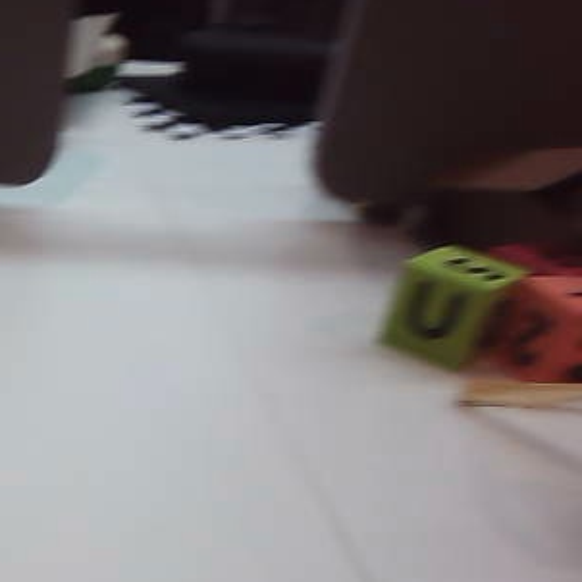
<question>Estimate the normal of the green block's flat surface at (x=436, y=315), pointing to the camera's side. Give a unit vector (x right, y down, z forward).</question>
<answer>(-0.53, 0.22, -0.82)</answer>
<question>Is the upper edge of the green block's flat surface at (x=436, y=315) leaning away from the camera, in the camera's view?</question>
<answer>no</answer>
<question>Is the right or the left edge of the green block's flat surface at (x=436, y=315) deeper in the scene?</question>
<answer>left</answer>
